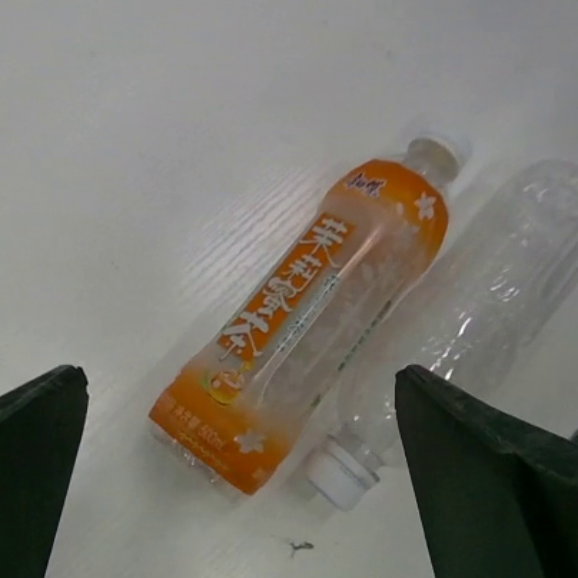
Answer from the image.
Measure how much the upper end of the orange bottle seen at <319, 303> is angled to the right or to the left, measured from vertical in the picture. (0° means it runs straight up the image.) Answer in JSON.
{"direction": "right", "degrees": 37}
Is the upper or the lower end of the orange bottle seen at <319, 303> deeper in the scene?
Upper.
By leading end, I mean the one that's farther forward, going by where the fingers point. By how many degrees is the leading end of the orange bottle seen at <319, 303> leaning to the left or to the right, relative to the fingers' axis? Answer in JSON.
{"direction": "right", "degrees": 40}
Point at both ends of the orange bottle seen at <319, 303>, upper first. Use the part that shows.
<447, 135> and <197, 462>
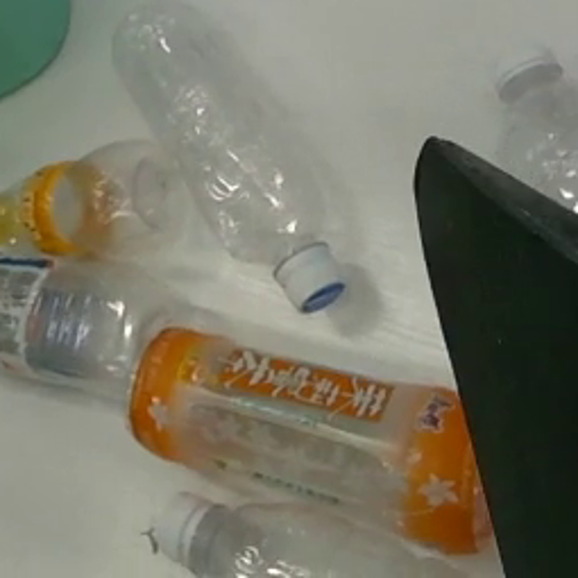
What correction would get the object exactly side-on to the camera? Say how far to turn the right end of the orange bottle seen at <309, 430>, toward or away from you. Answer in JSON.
{"turn": "away", "degrees": 26}
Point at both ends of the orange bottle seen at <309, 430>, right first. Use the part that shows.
<497, 493> and <137, 372>
